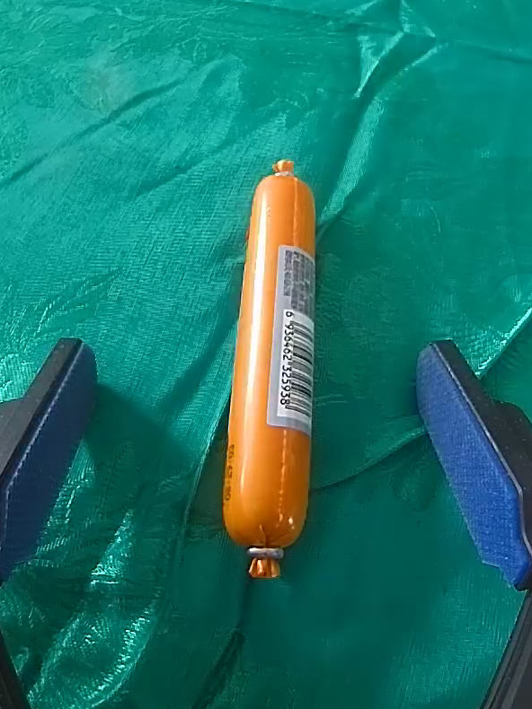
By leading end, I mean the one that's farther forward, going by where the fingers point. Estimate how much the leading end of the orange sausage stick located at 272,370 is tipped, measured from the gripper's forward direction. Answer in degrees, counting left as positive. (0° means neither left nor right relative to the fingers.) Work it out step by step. Ends: upper 282,160; lower 259,578
Axis, lower to upper (right, down, forward): (0.05, -0.90, 0.44)
Fingers: (-0.03, -0.50, 0.86)
Result: -5
